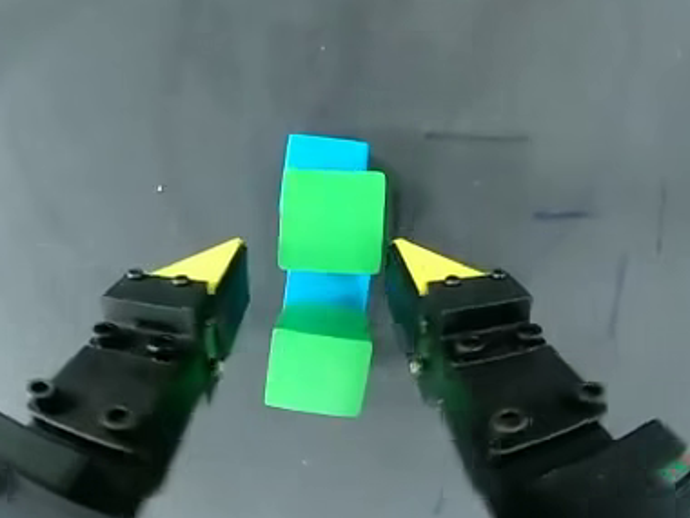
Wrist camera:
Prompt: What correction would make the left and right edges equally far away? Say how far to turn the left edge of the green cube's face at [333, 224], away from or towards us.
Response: turn it towards us by 2°

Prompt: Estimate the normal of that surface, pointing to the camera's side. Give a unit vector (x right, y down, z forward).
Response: [-0.01, 0.18, -0.98]

